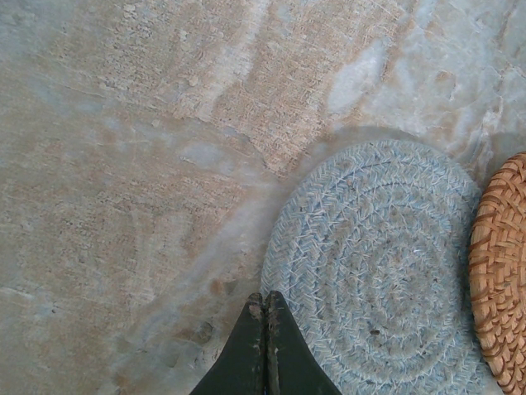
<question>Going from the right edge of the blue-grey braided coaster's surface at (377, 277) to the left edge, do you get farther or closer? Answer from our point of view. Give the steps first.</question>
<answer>Normal (right, down, forward): (0.32, -0.07, -0.94)
Result: closer</answer>
